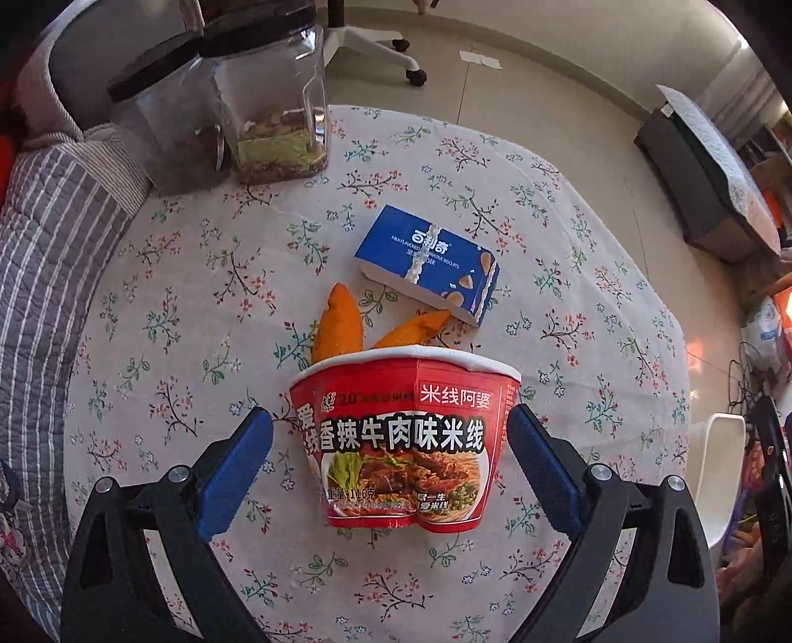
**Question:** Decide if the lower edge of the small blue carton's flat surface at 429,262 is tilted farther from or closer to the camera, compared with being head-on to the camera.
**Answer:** closer

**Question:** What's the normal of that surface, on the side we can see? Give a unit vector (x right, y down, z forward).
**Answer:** [0.08, -0.29, -0.95]

